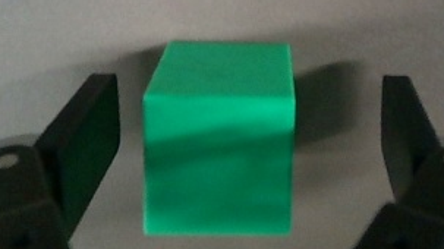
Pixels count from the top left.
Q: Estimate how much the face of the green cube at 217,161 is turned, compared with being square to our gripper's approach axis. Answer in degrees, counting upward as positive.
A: 0
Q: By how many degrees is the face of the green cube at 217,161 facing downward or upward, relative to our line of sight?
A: down by 30°
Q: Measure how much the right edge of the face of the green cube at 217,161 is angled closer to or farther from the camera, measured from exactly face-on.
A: closer by 6°
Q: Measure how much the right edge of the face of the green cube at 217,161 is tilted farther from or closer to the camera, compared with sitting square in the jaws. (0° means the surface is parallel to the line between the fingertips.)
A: farther by 1°
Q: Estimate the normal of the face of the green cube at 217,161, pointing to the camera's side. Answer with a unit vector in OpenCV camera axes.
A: (-0.08, 0.44, -0.89)
